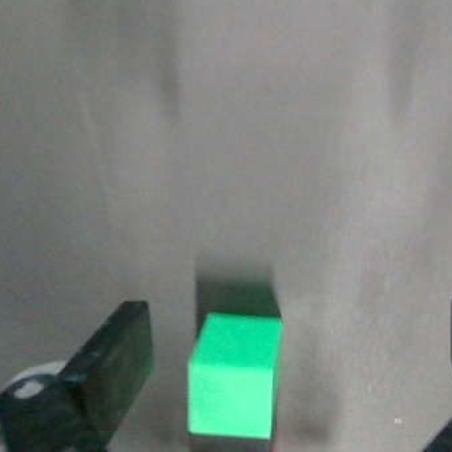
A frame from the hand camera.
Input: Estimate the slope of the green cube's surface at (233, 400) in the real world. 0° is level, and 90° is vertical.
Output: 6°
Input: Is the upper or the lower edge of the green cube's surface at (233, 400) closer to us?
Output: the upper edge
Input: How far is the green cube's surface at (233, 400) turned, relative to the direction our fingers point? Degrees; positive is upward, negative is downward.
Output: -6
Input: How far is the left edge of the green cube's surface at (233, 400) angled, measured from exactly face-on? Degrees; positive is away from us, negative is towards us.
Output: 11
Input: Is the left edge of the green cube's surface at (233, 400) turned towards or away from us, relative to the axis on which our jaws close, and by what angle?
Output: towards us by 1°
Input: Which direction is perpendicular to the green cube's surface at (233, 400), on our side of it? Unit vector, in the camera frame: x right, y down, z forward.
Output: x=-0.18, y=0.35, z=-0.92
